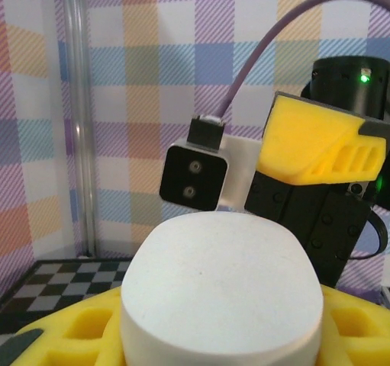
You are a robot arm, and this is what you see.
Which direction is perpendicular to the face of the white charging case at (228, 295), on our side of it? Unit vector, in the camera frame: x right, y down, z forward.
(0.05, -0.91, -0.41)
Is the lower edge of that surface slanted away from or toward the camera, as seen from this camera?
Toward.
